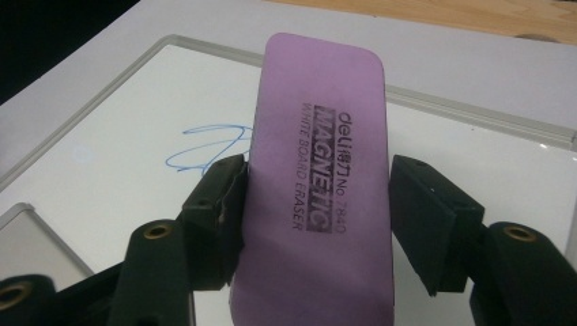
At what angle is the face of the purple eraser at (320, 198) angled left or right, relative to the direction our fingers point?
Right by 4°.
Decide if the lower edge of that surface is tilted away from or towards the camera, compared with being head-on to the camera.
Towards.
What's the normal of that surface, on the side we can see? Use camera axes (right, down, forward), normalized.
(0.06, -0.33, -0.94)
